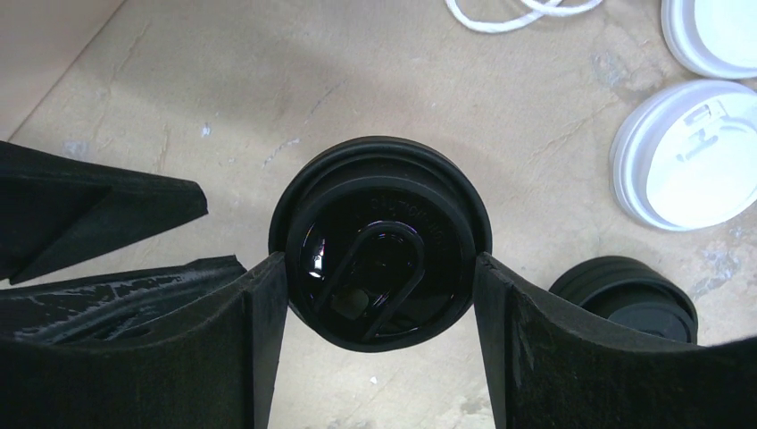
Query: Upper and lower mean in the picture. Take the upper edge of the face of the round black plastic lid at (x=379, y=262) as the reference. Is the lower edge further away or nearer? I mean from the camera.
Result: Further away.
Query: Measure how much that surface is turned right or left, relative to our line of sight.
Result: 0°.
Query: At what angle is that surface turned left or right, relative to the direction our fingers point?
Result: Right by 1°.
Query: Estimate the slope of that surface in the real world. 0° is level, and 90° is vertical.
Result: 2°.
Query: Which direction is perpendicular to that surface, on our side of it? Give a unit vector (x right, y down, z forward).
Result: [-0.01, 0.28, -0.96]
